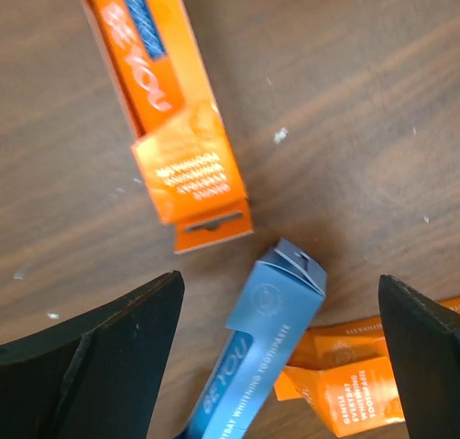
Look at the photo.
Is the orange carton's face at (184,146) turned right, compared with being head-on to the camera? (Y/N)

N

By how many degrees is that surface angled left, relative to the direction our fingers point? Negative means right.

-4

